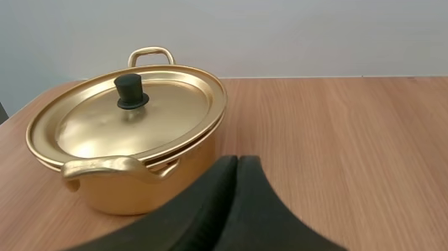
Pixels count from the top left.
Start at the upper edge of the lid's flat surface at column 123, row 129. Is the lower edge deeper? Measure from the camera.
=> Nope.
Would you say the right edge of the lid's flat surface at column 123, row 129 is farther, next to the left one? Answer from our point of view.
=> Nope.
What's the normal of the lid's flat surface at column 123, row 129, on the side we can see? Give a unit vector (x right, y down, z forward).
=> x=-0.12, y=-0.82, z=-0.55
